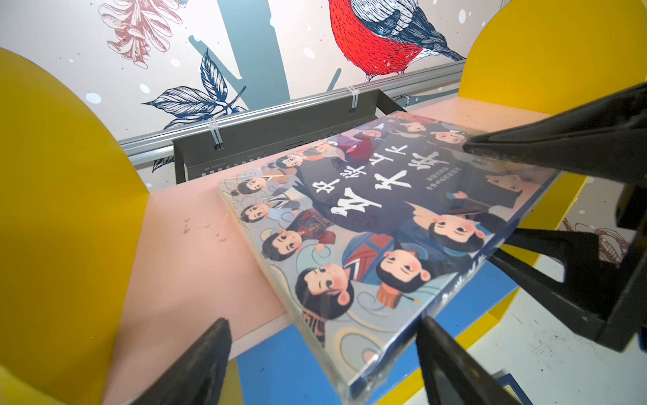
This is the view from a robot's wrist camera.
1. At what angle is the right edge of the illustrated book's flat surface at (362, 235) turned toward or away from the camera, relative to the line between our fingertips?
8° toward.
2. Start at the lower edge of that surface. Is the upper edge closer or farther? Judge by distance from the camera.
Farther.
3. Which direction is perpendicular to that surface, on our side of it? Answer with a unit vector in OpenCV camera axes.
[-0.13, -0.82, -0.56]
